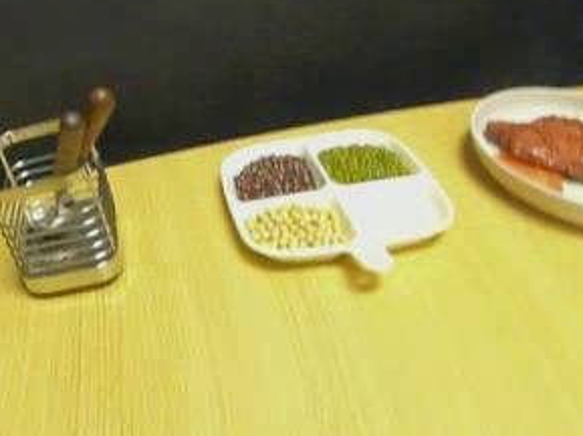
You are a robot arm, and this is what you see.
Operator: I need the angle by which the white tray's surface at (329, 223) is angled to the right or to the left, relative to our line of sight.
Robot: 0 degrees.
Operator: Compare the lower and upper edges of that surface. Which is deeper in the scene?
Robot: Upper.
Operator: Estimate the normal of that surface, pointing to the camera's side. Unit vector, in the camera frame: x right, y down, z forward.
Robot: x=-0.04, y=-0.76, z=-0.65
